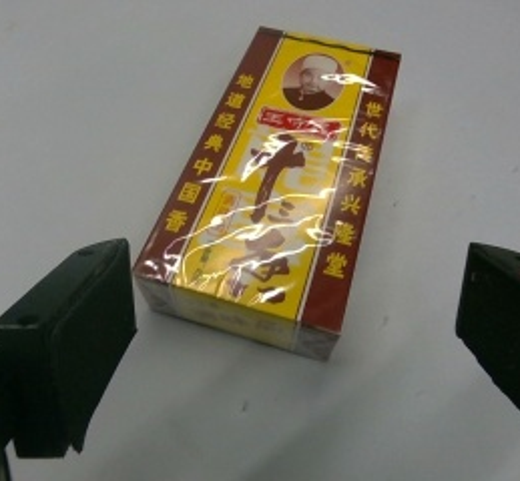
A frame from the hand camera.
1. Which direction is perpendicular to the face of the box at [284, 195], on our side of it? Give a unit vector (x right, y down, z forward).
[0.02, -0.53, -0.85]
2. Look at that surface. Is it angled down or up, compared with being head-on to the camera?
up
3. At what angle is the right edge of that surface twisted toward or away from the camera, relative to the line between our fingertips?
away by 1 degree
